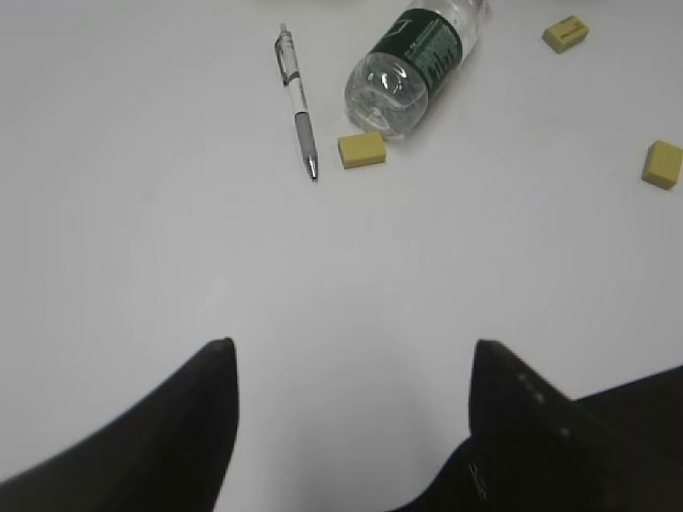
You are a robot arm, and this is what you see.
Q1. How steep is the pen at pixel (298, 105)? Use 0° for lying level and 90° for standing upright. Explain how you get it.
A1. Ends: lower (316, 179); upper (279, 24)
Axis, upper to lower (right, down, forward): (0.22, 0.89, -0.39)
Up: (0.06, -0.39, -0.92)
Result: 1 degree

